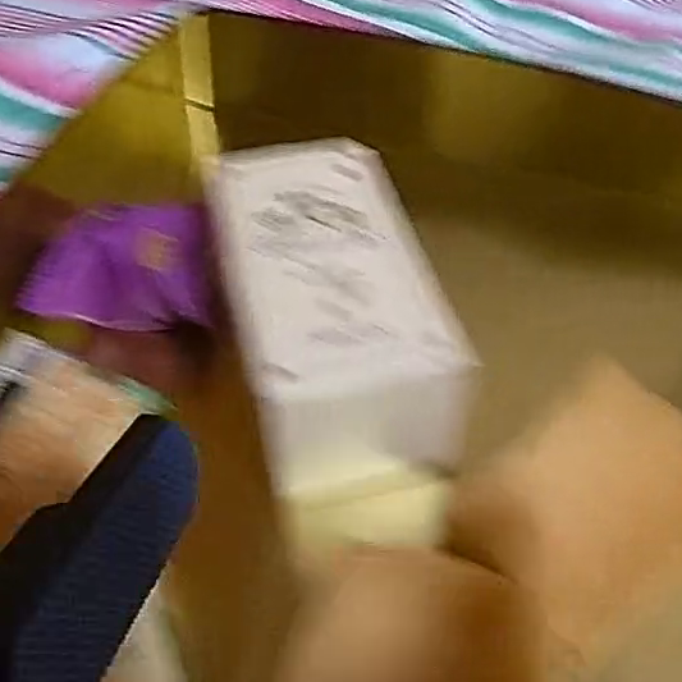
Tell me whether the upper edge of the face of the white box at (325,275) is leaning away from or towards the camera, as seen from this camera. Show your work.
Normal (right, down, forward): [0.01, -0.66, -0.75]
Result: Away

